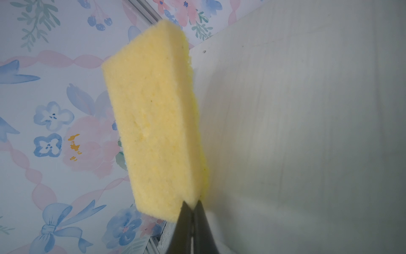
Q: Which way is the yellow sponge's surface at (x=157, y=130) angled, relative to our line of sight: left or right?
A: left
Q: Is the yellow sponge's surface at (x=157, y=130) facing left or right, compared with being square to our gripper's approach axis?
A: left
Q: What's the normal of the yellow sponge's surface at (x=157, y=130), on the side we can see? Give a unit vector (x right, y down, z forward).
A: (-0.48, 0.16, -0.86)
